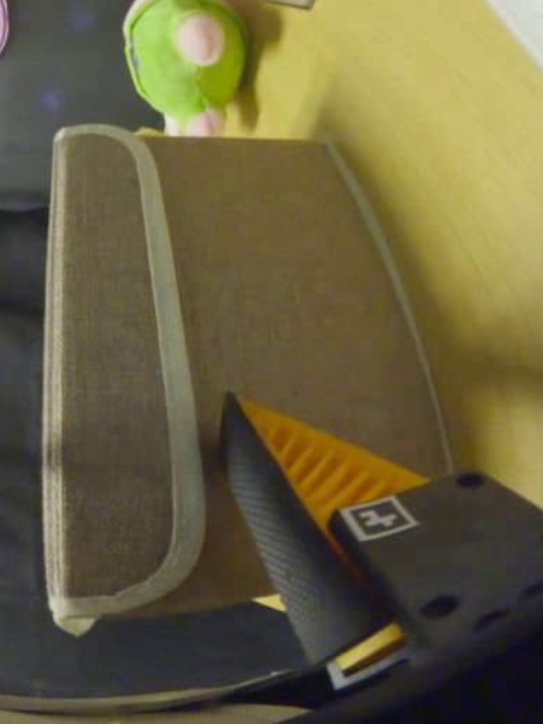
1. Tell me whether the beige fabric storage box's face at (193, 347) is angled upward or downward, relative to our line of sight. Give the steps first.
Normal (right, down, forward): [0.43, -0.34, -0.84]
Result: up
